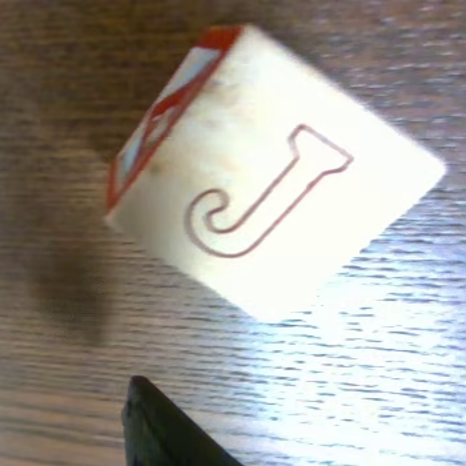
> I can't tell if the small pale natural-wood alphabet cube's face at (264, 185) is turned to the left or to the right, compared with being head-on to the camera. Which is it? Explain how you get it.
Normal (right, down, forward): x=0.22, y=0.42, z=-0.88
Result: Right
